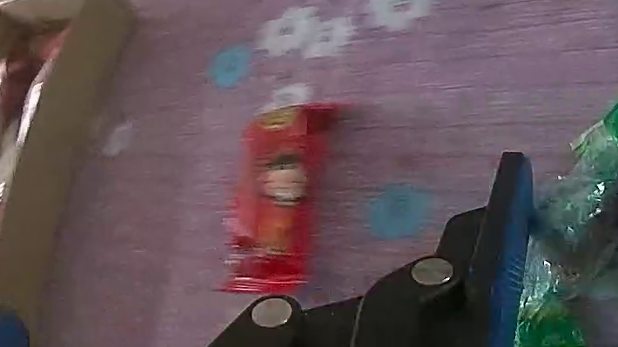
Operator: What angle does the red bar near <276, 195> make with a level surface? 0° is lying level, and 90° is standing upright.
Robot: 2°
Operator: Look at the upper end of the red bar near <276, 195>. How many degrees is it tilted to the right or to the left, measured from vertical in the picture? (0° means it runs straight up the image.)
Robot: To the right by 11°
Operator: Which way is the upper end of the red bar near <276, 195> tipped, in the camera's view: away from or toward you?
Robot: Away from me
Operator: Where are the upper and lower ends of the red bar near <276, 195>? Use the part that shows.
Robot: <300, 90> and <259, 301>
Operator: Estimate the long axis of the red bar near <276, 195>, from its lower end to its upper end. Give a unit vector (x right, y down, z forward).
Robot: (0.22, -0.95, 0.22)
